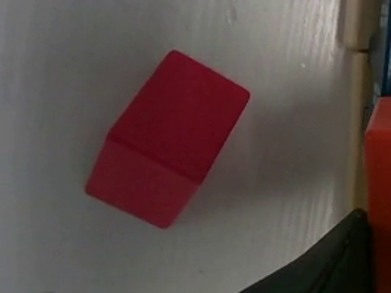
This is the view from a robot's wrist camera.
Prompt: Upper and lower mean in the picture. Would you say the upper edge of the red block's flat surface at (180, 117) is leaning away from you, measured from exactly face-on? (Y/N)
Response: Y

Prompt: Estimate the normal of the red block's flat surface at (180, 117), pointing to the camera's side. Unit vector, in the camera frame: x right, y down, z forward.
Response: [0.26, -0.47, -0.85]

